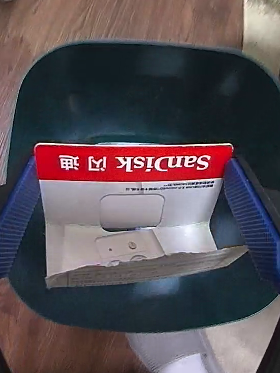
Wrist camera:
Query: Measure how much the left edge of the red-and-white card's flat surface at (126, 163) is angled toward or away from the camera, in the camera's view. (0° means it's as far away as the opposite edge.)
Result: Toward by 4 degrees.
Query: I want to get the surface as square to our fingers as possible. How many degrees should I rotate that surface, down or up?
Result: Turn it up by 7 degrees.
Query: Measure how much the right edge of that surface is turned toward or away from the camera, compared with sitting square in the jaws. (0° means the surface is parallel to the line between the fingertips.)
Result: Away by 3 degrees.
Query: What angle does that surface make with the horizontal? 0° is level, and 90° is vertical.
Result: 47 degrees.
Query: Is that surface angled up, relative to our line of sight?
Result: No.
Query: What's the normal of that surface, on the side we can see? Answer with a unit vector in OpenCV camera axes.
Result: (0.09, 0.67, -0.73)
